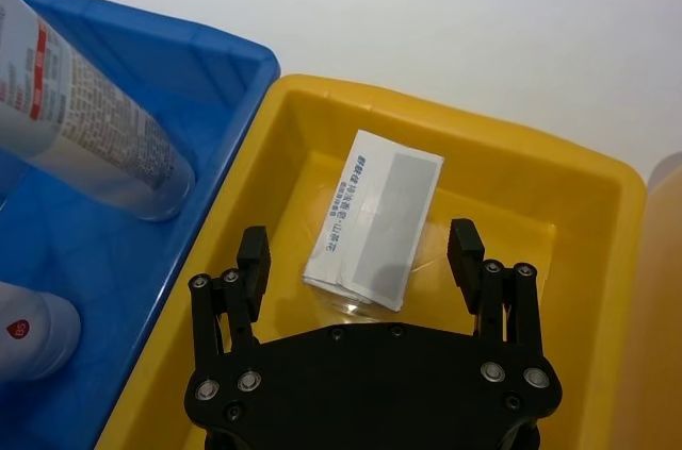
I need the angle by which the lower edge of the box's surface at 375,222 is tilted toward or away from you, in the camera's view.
14 degrees toward
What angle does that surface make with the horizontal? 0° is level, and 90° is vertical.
5 degrees
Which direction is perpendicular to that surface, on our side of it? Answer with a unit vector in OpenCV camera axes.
x=-0.01, y=-0.23, z=-0.97
